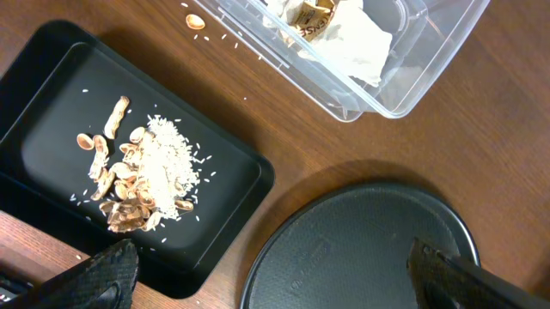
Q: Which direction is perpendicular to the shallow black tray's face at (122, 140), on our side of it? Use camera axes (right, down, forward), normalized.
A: (0.19, 0.11, -0.97)
